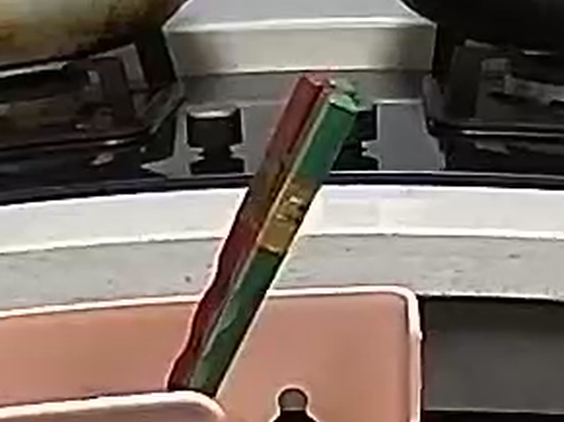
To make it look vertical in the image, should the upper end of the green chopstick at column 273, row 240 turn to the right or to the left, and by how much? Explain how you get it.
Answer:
Ends: upper column 351, row 92; lower column 198, row 391
Result: Turn it left by 27°
